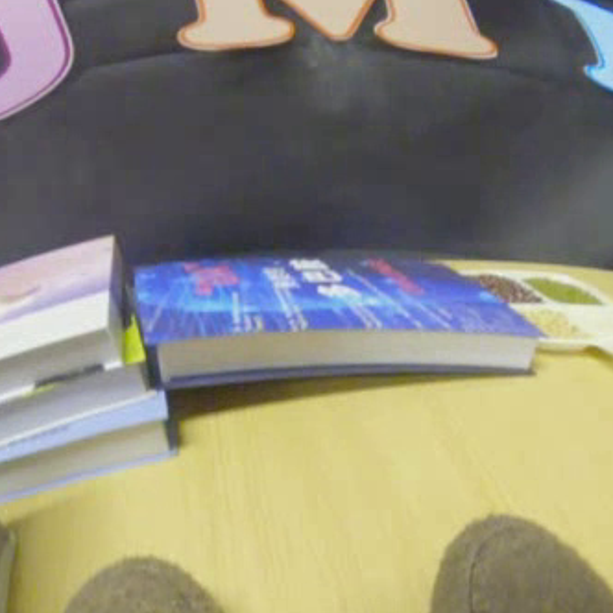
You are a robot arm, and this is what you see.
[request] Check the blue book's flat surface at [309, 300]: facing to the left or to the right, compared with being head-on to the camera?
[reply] Right
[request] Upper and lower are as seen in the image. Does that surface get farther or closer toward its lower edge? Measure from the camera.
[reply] Closer
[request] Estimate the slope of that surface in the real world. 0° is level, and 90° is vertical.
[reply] 9 degrees
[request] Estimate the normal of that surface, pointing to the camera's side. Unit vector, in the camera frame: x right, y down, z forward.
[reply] x=0.07, y=-0.92, z=-0.38
